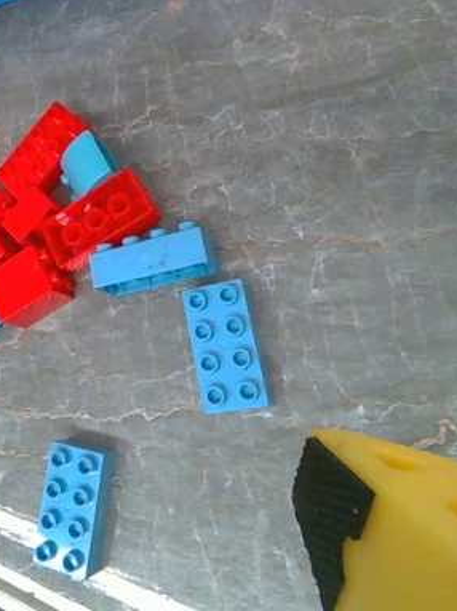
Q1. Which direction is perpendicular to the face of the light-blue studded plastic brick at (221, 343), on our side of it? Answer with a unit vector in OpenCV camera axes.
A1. (-0.19, -0.12, -0.98)

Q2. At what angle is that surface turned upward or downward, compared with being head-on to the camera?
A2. 4 degrees up

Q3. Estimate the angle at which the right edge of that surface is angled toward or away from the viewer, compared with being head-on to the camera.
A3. 12 degrees toward

